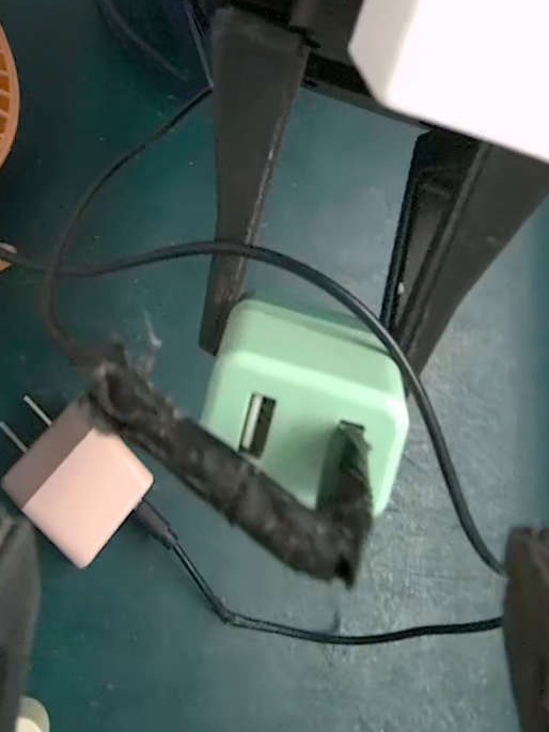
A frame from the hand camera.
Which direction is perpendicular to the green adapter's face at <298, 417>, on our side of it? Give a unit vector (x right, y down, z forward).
x=-0.08, y=0.19, z=-0.98
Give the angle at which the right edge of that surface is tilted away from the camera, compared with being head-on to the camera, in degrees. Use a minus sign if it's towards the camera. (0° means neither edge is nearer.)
-3
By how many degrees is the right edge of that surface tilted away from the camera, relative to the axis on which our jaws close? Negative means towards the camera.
-5
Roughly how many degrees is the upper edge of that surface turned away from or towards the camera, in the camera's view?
towards the camera by 15°
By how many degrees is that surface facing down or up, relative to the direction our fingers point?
up by 31°
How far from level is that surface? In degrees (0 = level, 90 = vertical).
29°
